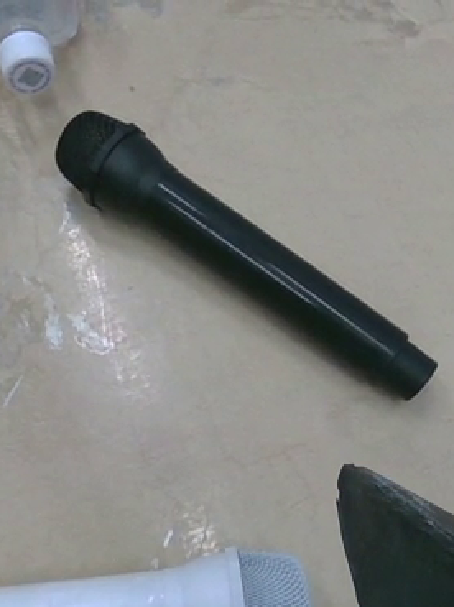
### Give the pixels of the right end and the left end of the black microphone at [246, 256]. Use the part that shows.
[424, 384] and [65, 128]

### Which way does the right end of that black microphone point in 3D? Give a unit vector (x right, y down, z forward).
(0.80, 0.58, -0.11)

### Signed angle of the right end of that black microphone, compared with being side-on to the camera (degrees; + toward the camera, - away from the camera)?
8

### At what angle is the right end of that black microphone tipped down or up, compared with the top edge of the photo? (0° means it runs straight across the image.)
36° down

